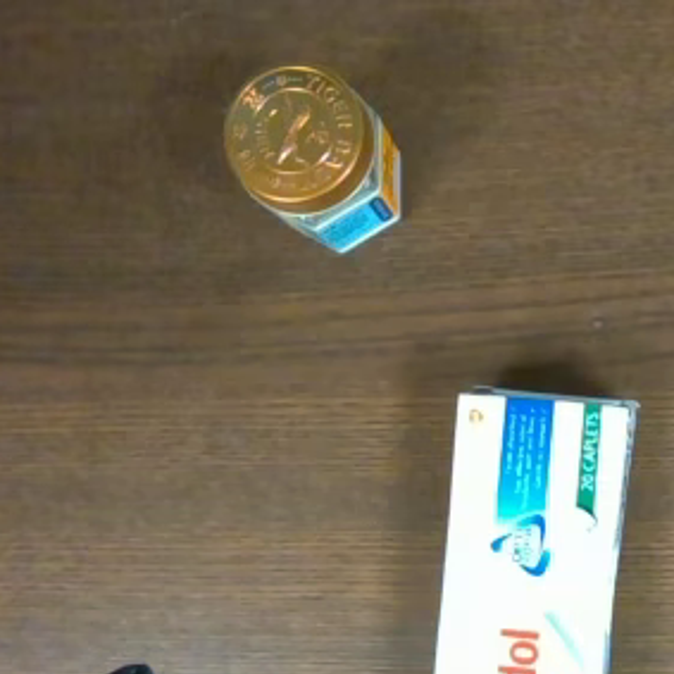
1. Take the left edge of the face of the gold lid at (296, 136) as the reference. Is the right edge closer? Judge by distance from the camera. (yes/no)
Yes
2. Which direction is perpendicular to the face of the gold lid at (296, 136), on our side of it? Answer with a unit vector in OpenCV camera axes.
[-0.26, -0.06, -0.96]
